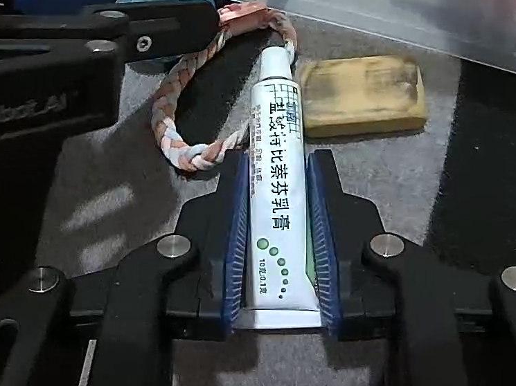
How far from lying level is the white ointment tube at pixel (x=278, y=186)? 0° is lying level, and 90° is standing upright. 3 degrees
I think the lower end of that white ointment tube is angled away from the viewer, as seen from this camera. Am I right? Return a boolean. False
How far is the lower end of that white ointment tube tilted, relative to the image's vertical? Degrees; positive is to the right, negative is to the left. 1
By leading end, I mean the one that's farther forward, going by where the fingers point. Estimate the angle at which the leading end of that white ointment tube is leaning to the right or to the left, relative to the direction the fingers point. 0 degrees
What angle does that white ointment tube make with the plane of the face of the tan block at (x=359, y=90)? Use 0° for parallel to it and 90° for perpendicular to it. 7 degrees
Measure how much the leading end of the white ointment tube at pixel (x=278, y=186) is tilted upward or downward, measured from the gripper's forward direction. Upward by 34 degrees
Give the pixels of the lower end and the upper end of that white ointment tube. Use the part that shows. (x=280, y=330) and (x=276, y=40)
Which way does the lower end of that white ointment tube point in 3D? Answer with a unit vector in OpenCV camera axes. (-0.01, 0.92, -0.40)
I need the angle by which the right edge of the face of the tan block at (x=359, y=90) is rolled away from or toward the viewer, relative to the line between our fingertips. Toward the viewer by 8 degrees
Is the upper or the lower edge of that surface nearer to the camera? The lower edge
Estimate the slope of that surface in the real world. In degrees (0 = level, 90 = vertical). 4 degrees
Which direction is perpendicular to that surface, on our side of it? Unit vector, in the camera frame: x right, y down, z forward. (-0.16, -0.28, -0.95)
